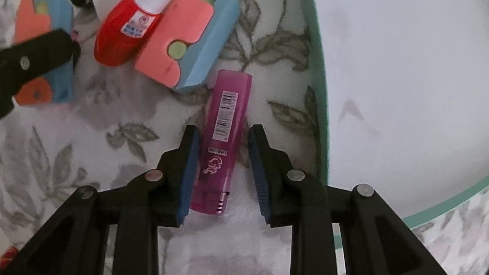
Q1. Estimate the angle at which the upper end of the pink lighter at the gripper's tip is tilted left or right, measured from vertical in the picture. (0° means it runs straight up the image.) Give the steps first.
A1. Ends: upper (233, 70); lower (208, 213)
Result: Right by 10°

